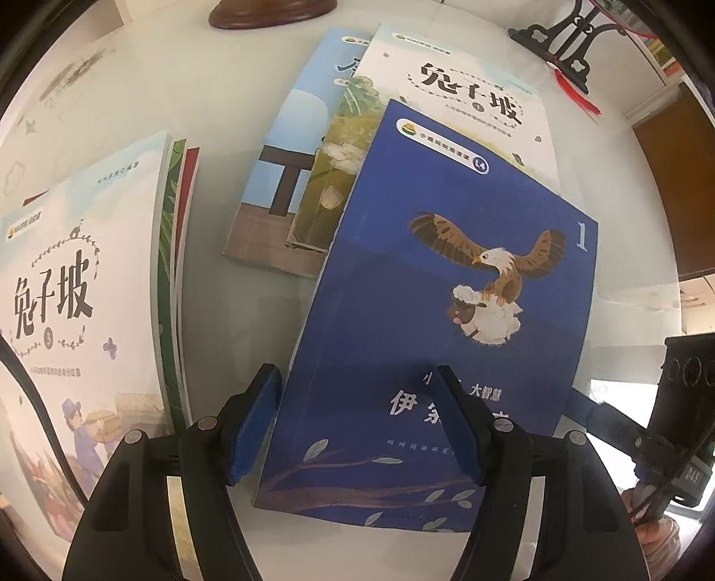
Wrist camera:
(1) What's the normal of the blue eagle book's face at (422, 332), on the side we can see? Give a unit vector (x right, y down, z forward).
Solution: x=0.14, y=-0.07, z=-0.99
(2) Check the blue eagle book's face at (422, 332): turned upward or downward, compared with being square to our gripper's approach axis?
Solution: up
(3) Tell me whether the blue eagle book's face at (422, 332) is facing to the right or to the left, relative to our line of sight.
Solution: right
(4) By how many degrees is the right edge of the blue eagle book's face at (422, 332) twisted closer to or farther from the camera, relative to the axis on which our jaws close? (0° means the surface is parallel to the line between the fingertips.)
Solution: 7° farther
